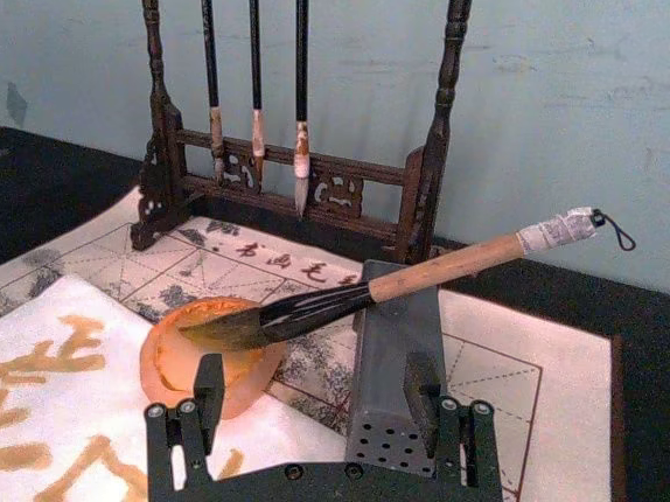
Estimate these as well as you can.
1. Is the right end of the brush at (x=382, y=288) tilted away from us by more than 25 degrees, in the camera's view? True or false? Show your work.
Ends: right (x=602, y=218); left (x=185, y=350)
Axis, left to right (right, down, forward): x=0.90, y=-0.33, z=-0.29
Result: false
